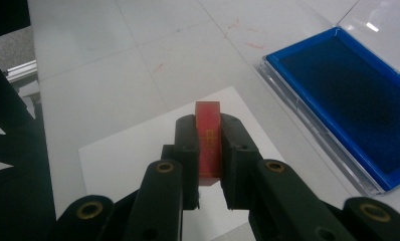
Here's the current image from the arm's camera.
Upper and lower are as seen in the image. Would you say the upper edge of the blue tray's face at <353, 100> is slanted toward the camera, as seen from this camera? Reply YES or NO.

NO

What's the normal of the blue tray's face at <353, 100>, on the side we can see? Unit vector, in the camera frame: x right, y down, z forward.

x=0.00, y=-0.47, z=-0.88

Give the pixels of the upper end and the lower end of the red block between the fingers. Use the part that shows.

<208, 101> and <211, 185>

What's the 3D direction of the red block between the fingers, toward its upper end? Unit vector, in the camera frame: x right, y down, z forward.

x=-0.02, y=-0.90, z=0.44

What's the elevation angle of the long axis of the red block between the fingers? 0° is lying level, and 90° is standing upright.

2°

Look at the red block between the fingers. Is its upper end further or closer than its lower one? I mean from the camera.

Further

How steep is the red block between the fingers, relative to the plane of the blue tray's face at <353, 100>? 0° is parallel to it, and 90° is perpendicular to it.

3°

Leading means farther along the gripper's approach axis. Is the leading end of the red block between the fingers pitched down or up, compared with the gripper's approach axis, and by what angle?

Up by 46°

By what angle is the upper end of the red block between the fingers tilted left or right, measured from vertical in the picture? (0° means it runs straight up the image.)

Left by 2°

